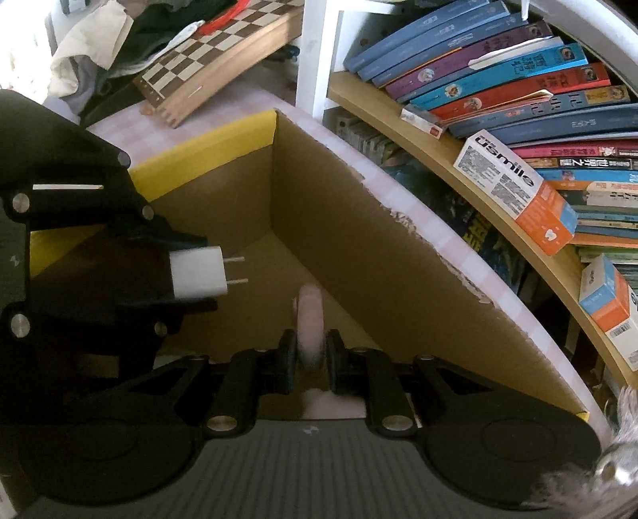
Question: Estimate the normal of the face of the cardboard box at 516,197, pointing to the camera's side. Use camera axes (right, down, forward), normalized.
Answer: x=-0.71, y=0.45, z=-0.55

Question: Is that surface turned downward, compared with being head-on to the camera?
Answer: Yes

